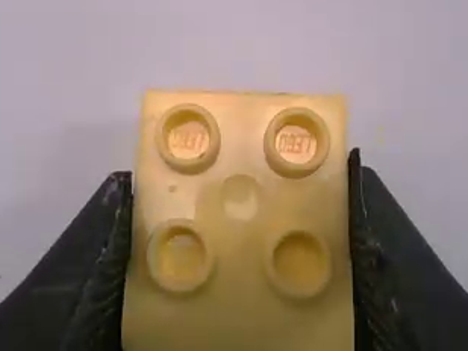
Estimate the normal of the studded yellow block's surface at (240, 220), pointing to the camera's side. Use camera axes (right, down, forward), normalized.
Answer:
x=-0.06, y=-0.06, z=-1.00
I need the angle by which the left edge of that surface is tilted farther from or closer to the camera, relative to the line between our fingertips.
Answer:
4° farther
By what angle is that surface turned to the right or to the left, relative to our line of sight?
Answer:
3° left
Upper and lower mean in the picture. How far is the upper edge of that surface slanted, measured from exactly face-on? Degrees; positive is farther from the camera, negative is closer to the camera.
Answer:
0
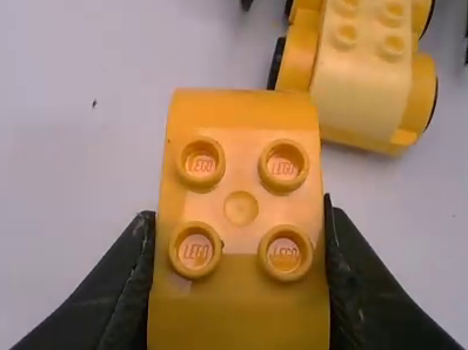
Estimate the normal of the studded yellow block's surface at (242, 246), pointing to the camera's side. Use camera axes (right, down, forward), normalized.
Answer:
x=-0.04, y=-0.26, z=-0.97
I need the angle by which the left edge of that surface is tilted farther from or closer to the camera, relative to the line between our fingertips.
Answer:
3° farther
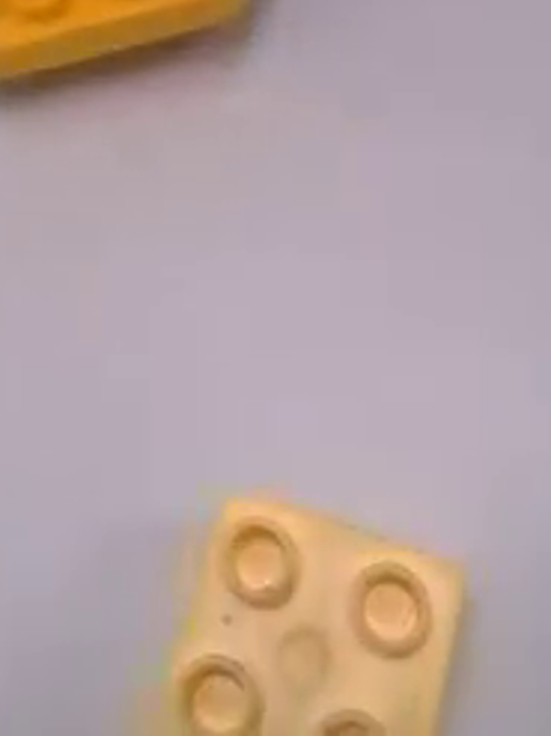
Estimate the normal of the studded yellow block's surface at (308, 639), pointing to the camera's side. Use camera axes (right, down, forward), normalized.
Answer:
x=-0.09, y=-0.32, z=-0.94
